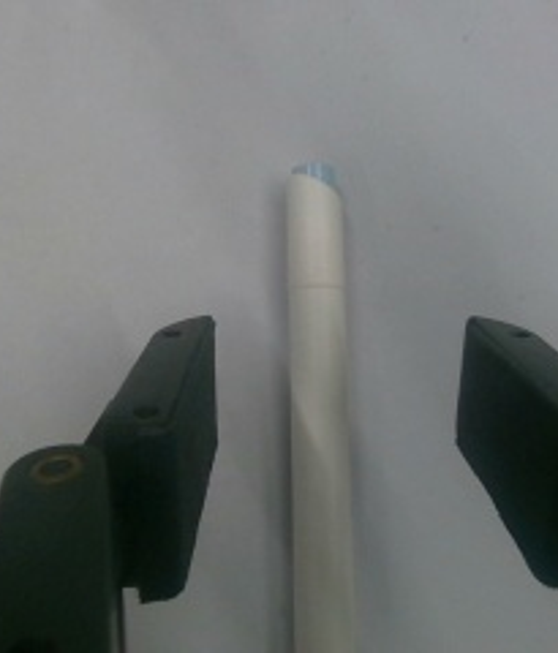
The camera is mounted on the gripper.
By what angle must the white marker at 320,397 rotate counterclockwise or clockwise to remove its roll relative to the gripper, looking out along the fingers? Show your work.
Ends: upper 316,164; lower 325,652
Axis, lower to upper (right, down, forward): [-0.01, -1.00, 0.08]
Fingers: [-0.01, -0.29, 0.96]
Result: Turn it 1° clockwise.
